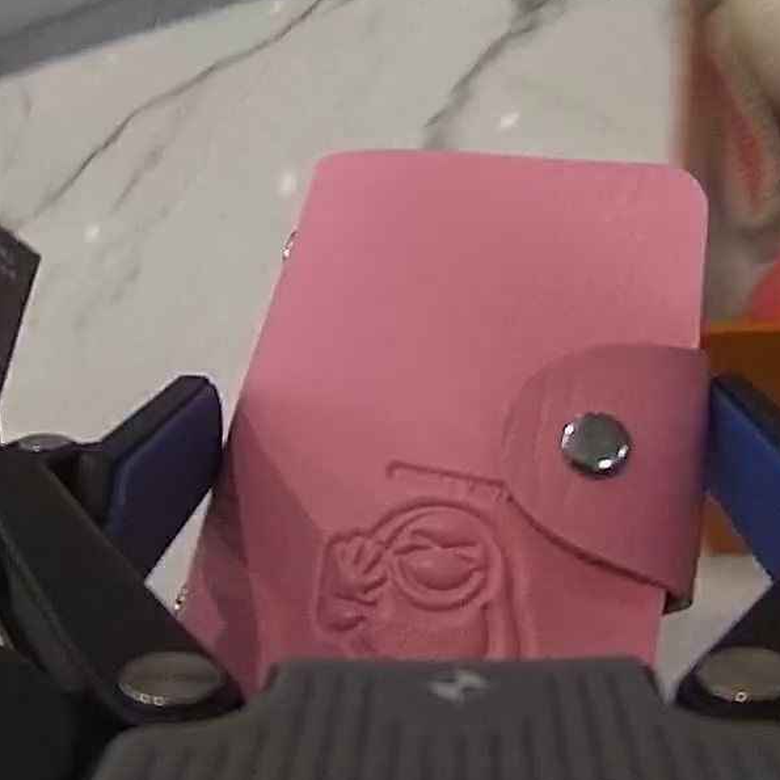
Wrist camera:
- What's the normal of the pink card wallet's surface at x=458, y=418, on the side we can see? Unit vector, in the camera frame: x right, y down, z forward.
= x=-0.23, y=-0.37, z=-0.90
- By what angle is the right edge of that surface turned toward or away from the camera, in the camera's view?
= 11° toward the camera
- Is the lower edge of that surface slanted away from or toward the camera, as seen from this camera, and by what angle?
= 20° toward the camera
